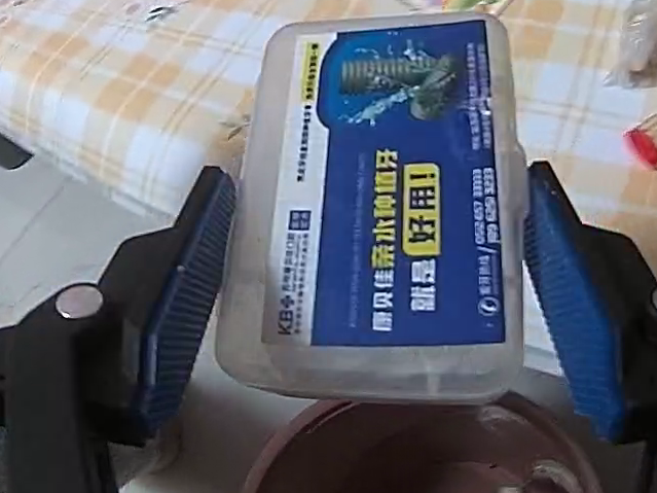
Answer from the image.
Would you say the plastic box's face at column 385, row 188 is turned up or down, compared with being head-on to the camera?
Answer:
Up
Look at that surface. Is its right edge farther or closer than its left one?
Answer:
Closer
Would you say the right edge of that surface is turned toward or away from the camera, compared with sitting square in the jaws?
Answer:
Toward the camera
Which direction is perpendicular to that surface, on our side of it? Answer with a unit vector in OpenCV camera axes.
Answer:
(-0.25, -0.28, -0.93)
